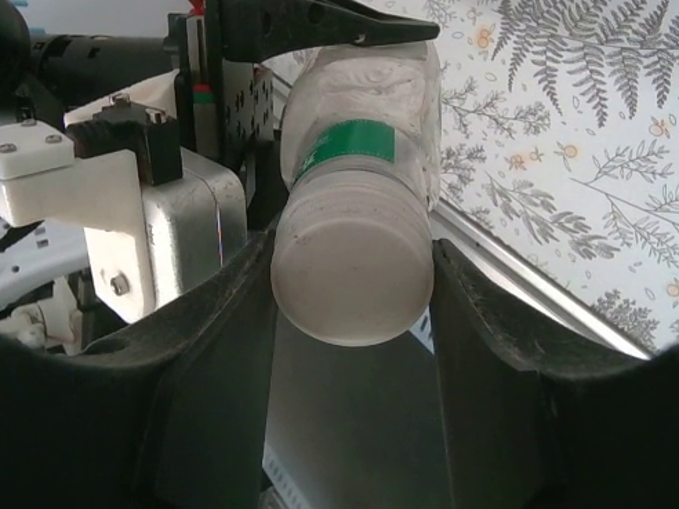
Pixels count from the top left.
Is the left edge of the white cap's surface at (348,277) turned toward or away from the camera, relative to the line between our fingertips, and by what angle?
toward by 1 degree

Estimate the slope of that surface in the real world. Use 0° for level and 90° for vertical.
48 degrees

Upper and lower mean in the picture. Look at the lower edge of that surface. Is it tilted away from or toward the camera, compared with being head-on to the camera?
away

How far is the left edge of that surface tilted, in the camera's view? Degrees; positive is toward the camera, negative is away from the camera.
-1

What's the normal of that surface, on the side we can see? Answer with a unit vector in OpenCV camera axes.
x=-0.03, y=0.44, z=-0.90

